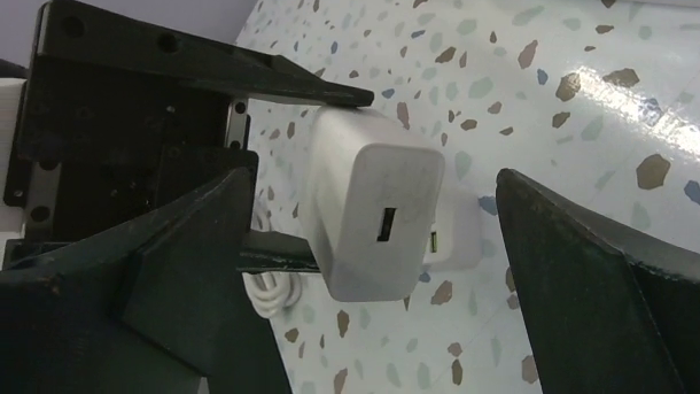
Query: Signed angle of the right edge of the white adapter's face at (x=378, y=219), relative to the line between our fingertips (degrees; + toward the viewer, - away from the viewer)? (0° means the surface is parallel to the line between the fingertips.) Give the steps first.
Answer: Normal (right, down, forward): x=0.33, y=0.36, z=-0.87
Line between the fingertips: x=1.00, y=0.01, z=-0.06
Result: -23
